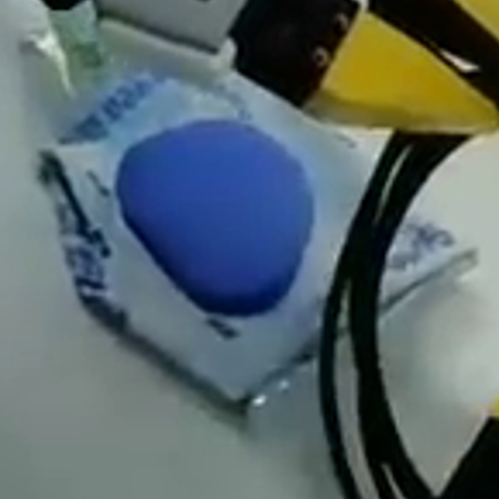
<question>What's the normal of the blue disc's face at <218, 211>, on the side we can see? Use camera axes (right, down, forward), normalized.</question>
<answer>[-0.29, -0.62, -0.73]</answer>
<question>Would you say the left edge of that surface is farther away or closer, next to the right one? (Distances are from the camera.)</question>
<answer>farther away</answer>
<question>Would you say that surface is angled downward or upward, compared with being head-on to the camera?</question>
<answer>upward</answer>
